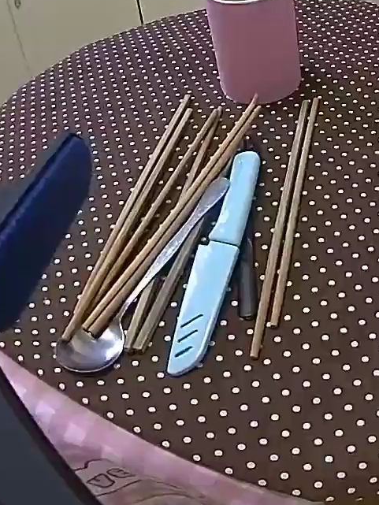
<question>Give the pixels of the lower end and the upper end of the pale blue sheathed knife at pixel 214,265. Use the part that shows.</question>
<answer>177,377 and 252,151</answer>
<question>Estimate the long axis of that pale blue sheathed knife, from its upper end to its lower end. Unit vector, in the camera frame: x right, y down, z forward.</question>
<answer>[-0.31, 0.83, -0.47]</answer>
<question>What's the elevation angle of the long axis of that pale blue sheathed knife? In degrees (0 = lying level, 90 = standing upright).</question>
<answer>4 deg.</answer>
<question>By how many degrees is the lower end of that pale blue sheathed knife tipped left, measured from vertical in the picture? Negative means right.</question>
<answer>18</answer>
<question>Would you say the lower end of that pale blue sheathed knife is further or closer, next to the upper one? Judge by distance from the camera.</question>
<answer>Closer.</answer>
